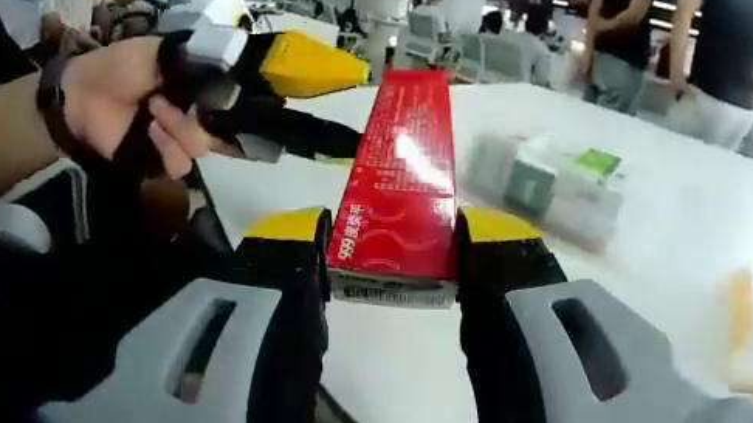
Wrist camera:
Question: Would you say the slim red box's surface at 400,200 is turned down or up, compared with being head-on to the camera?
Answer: Up

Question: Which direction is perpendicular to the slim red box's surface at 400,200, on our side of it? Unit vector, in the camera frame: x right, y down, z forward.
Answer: (-0.03, -0.63, -0.78)

